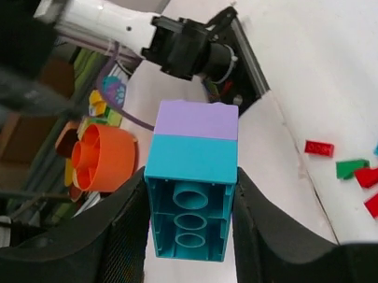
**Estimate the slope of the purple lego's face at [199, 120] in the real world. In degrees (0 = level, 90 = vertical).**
57°

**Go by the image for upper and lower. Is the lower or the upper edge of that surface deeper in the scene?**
The upper edge

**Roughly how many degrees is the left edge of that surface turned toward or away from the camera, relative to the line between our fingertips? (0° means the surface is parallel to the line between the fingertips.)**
1° toward the camera

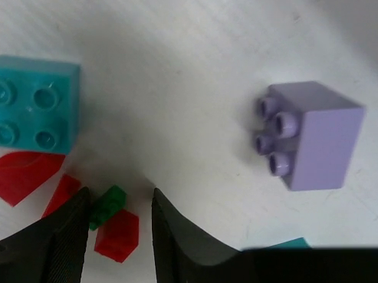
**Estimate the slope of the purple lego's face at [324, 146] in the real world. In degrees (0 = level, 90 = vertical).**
1°

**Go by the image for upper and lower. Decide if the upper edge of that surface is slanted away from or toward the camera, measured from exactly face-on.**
Toward the camera

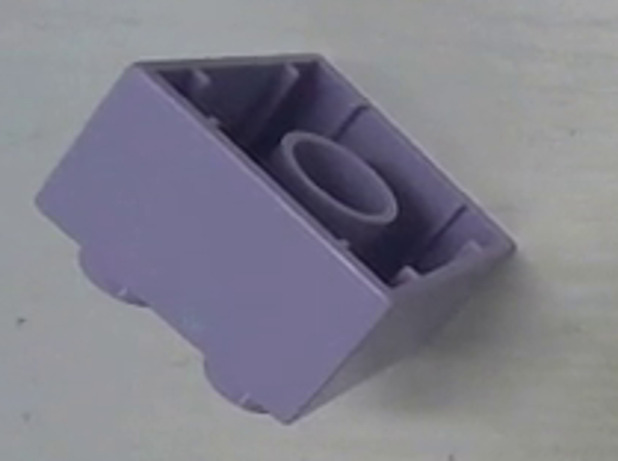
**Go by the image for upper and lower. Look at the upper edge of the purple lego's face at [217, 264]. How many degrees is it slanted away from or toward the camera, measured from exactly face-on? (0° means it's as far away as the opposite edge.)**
13° toward the camera

